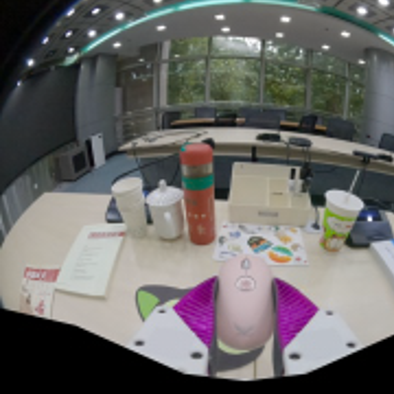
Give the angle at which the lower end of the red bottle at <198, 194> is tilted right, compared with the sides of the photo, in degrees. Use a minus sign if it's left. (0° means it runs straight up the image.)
4
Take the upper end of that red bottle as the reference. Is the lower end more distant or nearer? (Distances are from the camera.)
More distant
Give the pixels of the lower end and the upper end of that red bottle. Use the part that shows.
<203, 244> and <195, 144>
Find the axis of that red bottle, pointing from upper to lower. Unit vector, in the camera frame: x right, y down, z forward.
[0.07, 0.91, 0.40]
